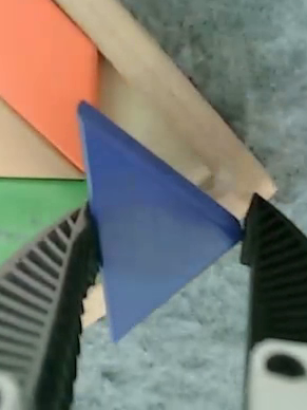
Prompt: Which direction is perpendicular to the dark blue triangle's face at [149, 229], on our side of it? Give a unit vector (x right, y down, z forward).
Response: x=-0.09, y=0.55, z=-0.83

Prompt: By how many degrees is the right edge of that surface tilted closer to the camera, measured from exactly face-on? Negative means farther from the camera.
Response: 7

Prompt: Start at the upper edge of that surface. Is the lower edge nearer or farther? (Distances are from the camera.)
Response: Farther

